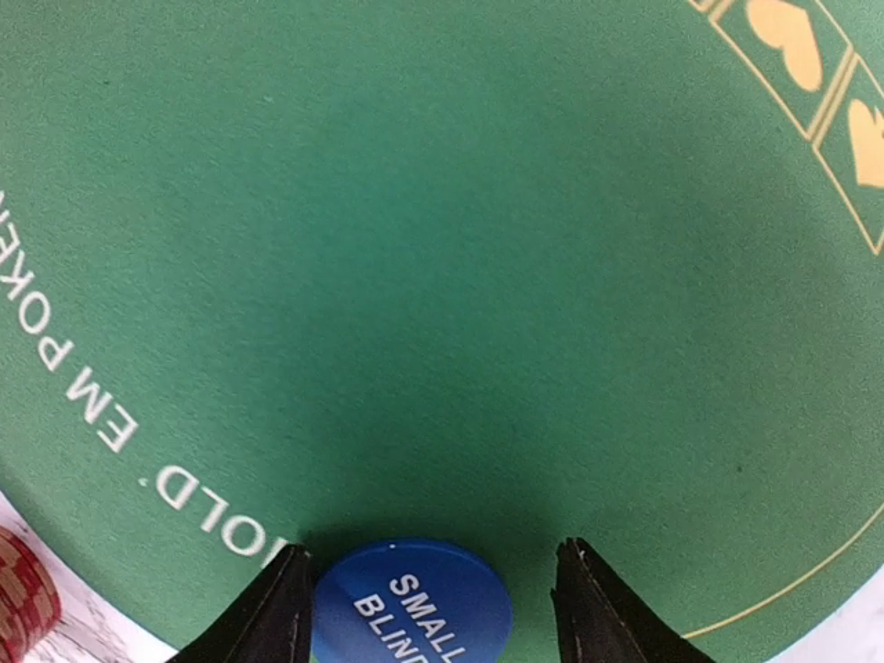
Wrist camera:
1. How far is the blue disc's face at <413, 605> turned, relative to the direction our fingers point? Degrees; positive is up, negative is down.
24
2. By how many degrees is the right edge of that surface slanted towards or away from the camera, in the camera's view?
3° away from the camera
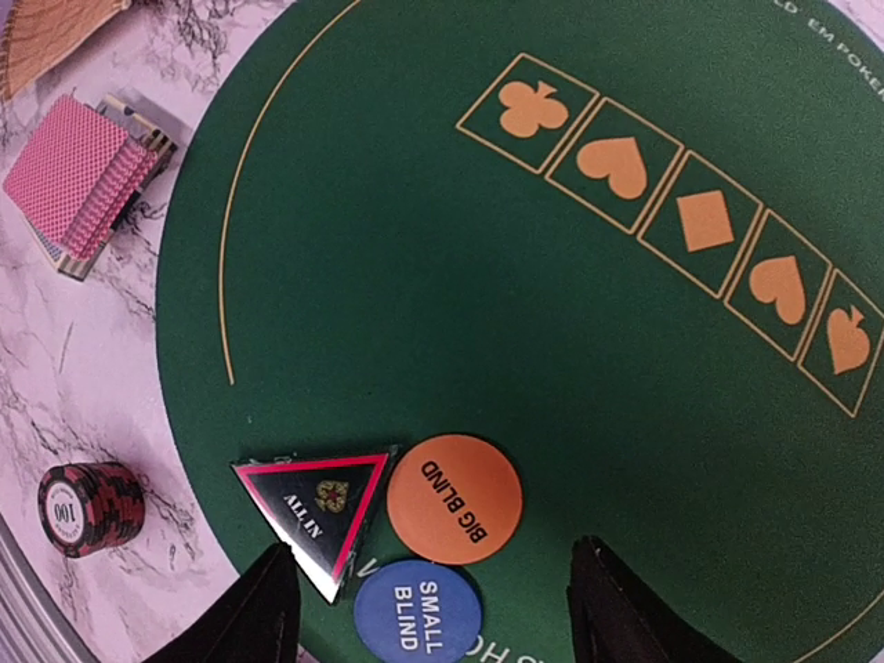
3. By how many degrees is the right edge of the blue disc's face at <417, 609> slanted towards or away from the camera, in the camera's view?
8° towards the camera
